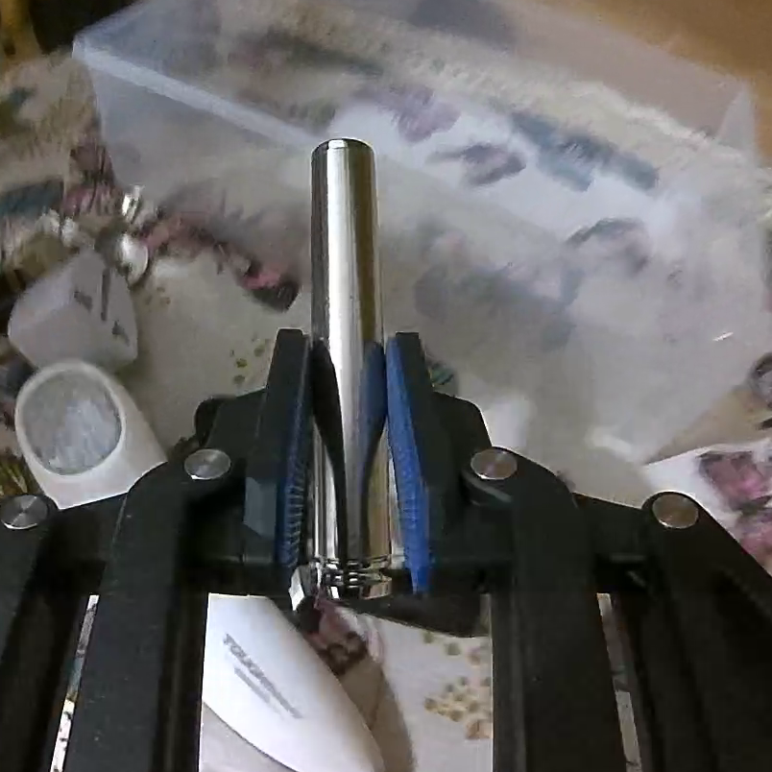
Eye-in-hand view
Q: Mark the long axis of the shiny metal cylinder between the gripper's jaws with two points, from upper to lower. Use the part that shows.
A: [343, 139] and [354, 601]
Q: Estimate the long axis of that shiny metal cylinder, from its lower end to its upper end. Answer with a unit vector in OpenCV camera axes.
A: (-0.05, -0.96, 0.26)
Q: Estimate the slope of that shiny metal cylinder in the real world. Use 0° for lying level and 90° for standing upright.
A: 13 degrees
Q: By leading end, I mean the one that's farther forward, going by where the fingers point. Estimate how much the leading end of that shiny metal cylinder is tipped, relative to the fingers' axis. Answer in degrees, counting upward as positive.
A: 43
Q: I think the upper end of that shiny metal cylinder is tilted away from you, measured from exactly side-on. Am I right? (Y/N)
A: Y
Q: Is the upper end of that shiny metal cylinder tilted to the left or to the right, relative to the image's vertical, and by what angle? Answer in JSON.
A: {"direction": "left", "degrees": 1}
